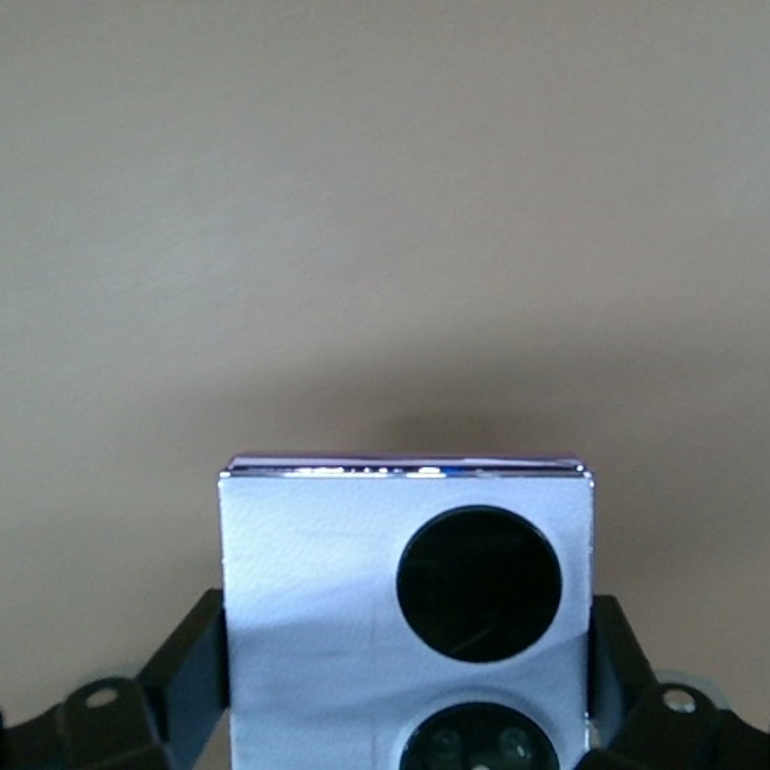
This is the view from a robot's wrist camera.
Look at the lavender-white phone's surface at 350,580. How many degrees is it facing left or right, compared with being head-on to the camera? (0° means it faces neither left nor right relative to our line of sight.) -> 12 degrees left
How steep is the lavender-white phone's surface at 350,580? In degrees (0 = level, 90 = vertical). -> 12 degrees
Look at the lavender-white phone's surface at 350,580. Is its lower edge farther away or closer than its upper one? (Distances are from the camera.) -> Farther away
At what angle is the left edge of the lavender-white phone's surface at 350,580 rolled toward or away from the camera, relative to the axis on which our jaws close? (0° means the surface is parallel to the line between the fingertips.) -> 3 degrees away
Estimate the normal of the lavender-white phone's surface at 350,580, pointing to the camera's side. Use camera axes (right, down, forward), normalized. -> [-0.15, 0.10, -0.98]
